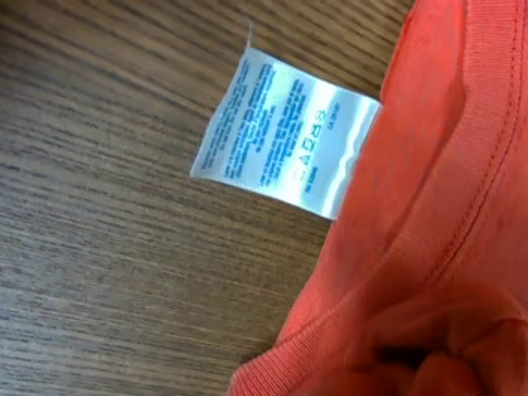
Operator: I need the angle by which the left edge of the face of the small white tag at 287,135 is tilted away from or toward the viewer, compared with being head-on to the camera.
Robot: 4 deg toward the viewer
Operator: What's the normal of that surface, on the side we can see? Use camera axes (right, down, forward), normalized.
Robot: (0.03, 0.17, -0.98)
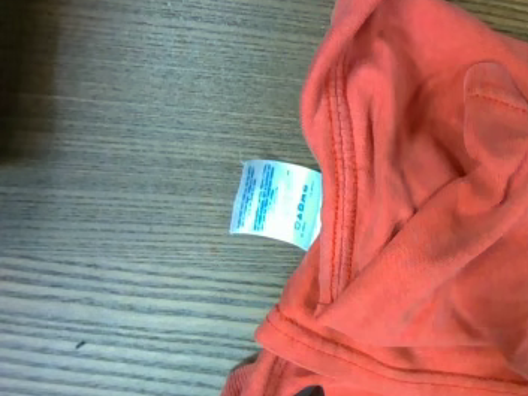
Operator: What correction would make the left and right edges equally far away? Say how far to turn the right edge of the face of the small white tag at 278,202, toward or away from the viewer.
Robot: turn it 18 deg away from the viewer
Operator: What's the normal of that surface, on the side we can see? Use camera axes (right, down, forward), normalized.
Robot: (-0.32, 0.19, -0.93)
